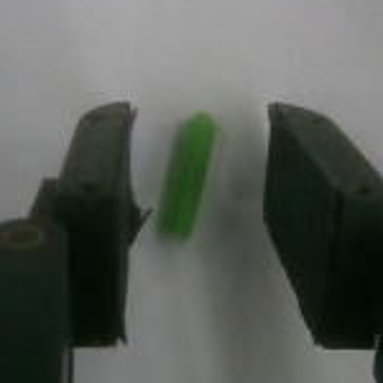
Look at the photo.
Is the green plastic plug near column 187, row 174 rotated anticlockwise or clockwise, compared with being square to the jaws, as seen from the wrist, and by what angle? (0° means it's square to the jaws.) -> clockwise by 15 degrees
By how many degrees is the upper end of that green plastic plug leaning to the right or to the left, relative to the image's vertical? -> right by 14 degrees
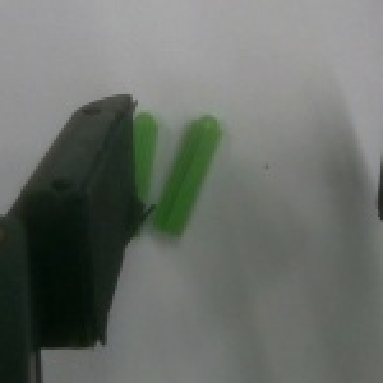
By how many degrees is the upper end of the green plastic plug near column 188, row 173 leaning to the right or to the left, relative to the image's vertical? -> right by 22 degrees
